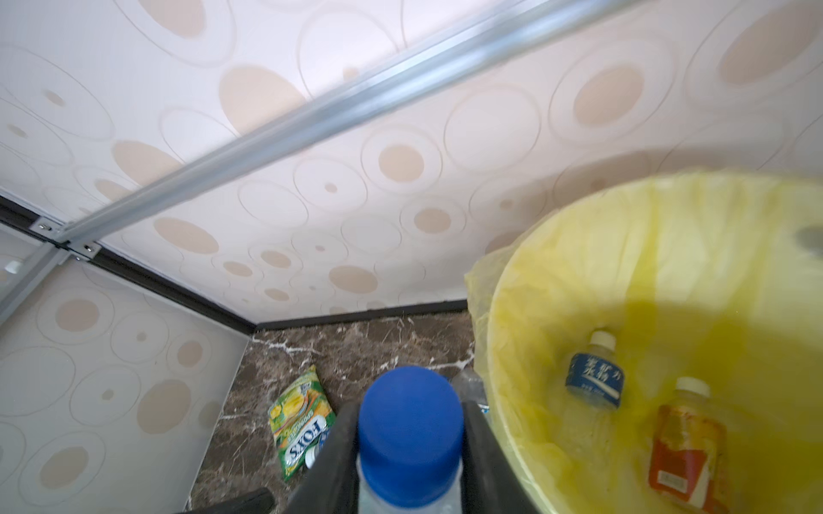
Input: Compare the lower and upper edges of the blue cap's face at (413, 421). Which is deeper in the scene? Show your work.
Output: Normal (right, down, forward): (0.00, -0.77, -0.63)
Result: The upper edge.
